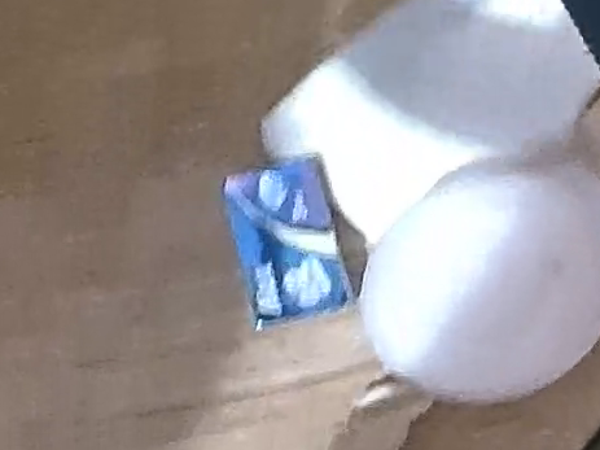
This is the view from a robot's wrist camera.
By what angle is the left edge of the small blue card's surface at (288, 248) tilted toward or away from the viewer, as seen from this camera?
5 degrees away.
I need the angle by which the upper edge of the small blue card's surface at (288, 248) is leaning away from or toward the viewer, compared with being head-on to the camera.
5 degrees away.
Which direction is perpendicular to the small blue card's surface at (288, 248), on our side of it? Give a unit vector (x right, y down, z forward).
(-0.08, -0.12, -0.99)
